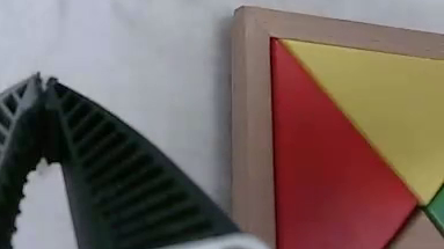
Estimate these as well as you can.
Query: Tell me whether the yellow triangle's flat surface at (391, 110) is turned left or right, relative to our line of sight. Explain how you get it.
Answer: Normal (right, down, forward): x=0.49, y=-0.03, z=-0.87
Result: right
